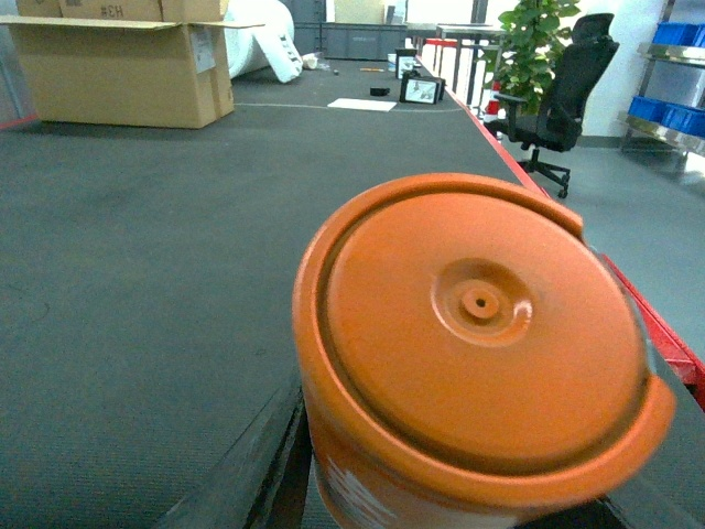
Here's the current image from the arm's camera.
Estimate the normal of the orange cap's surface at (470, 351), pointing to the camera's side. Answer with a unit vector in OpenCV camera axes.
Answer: (0.00, -0.21, -0.98)
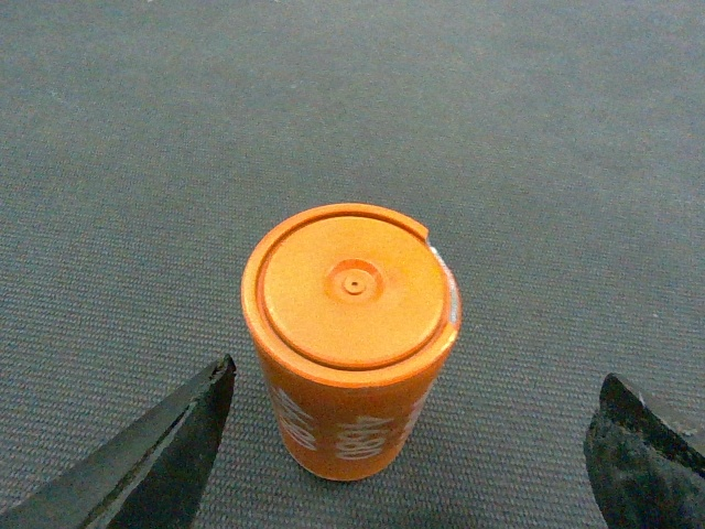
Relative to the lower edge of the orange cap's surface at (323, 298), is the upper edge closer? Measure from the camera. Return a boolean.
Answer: False
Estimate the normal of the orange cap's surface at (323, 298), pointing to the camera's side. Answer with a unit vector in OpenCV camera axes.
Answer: (0.05, -0.60, -0.79)
